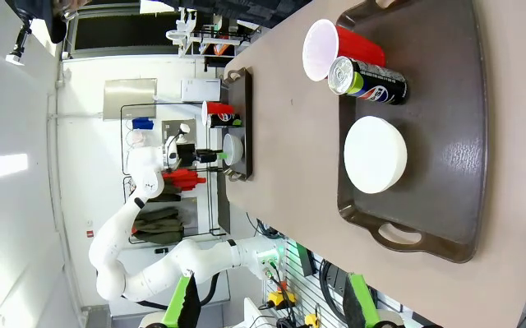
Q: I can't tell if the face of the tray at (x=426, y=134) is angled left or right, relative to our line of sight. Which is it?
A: left
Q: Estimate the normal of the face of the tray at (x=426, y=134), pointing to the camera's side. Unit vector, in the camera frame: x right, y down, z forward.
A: [-0.92, 0.04, -0.40]
